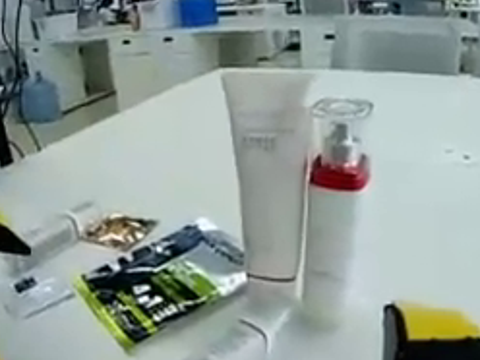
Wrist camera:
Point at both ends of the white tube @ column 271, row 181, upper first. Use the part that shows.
column 264, row 69 and column 273, row 293
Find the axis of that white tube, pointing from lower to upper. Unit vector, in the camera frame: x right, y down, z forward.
(-0.07, -0.93, -0.37)
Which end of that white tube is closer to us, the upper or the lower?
the upper end
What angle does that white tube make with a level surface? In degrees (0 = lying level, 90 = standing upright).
85 degrees
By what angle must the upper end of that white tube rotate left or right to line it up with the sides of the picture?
turn it 2 degrees right
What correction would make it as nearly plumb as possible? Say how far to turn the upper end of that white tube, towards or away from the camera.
turn it 5 degrees towards the camera
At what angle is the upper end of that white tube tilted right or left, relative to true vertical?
1 degree left
